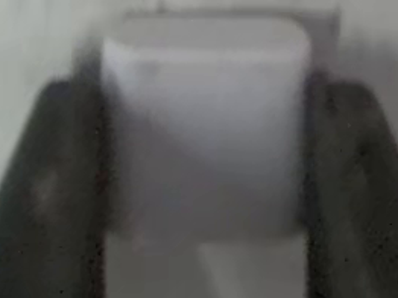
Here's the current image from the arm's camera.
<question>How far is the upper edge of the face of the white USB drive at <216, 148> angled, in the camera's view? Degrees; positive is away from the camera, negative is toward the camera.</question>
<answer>-29</answer>
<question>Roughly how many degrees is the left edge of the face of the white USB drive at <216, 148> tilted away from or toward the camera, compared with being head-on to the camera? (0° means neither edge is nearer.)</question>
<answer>2° toward the camera</answer>
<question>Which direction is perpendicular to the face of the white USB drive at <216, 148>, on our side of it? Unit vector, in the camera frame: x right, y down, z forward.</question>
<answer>x=0.01, y=0.49, z=-0.87</answer>
